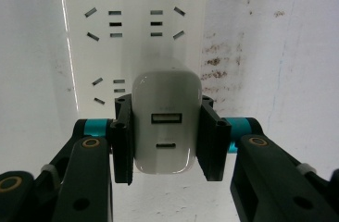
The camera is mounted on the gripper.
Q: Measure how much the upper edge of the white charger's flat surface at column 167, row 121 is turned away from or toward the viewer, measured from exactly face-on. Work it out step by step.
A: Normal (right, down, forward): (0.12, 0.30, -0.95)
Result: 21 deg toward
